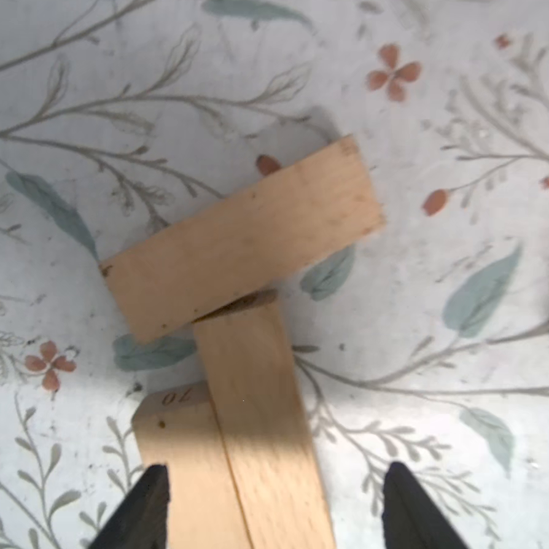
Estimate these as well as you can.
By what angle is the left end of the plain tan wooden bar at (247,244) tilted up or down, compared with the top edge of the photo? 28° down
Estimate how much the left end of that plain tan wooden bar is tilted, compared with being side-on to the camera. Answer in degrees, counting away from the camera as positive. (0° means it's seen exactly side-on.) 10
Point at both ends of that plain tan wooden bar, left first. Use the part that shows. (119,311) and (370,178)
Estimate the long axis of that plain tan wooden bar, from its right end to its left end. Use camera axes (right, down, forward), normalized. (-0.89, 0.43, 0.12)
